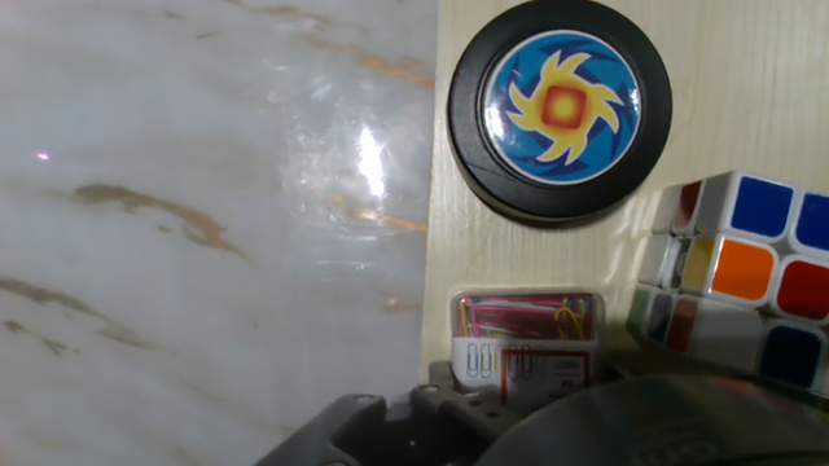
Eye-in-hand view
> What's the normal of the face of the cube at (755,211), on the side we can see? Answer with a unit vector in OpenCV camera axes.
[-0.02, -0.01, -1.00]
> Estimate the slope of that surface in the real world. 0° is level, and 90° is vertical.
1°.
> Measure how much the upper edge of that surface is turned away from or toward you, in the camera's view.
2° away.
